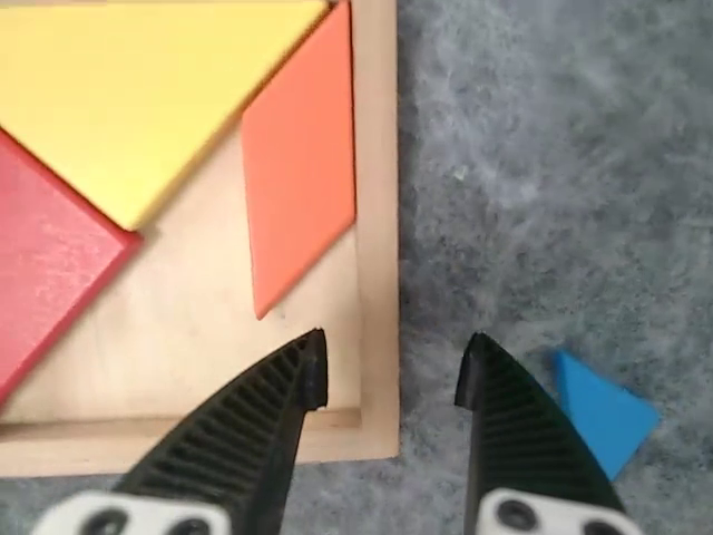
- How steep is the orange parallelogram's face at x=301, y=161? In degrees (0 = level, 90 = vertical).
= 3 degrees
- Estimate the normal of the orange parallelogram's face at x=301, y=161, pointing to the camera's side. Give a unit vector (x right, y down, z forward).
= x=-0.01, y=0.22, z=-0.98
